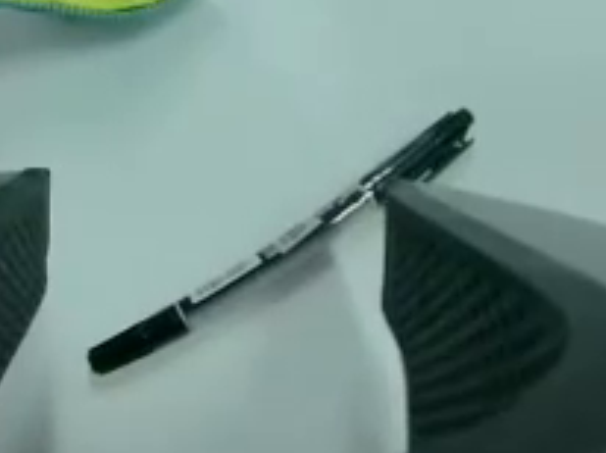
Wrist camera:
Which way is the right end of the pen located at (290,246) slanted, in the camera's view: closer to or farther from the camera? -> Farther
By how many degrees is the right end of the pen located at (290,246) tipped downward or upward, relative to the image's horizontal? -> Up by 33 degrees
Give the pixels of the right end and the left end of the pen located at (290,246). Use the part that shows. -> (467,111) and (87,359)
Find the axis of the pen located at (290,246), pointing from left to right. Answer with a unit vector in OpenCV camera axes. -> x=0.80, y=-0.54, z=0.27
